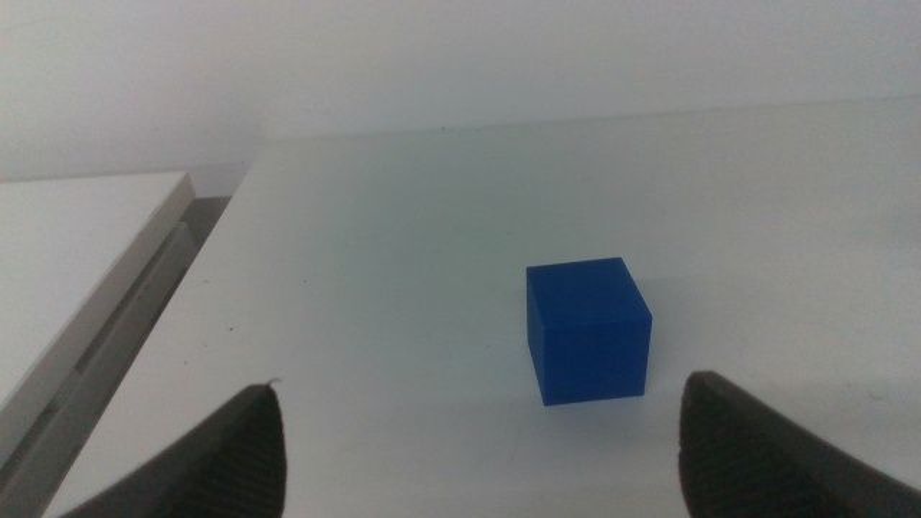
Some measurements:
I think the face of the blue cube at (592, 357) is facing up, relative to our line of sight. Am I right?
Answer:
No
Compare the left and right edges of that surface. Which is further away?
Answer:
Right
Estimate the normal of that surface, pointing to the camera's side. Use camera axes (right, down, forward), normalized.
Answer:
[0.07, 0.60, -0.80]
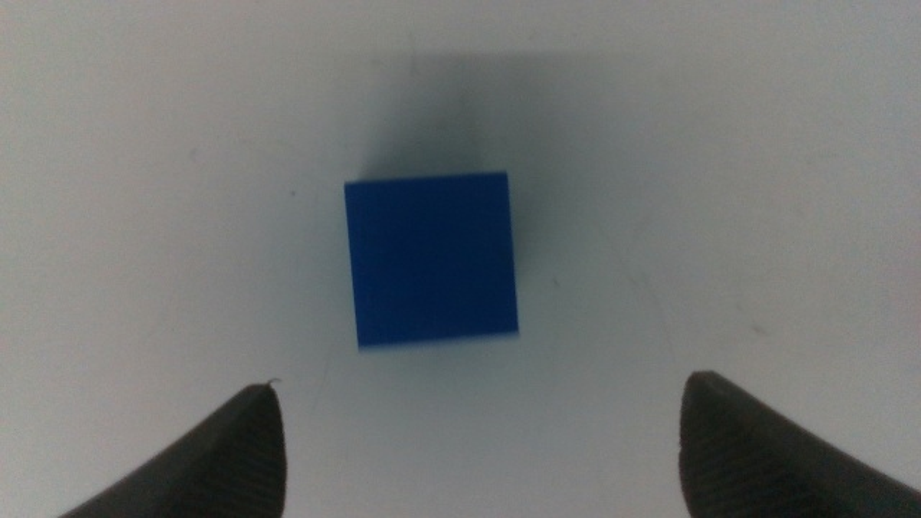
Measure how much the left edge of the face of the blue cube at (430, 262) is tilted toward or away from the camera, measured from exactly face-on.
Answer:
3° toward
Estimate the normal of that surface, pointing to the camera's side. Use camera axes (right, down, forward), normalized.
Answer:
[0.10, 0.01, -1.00]
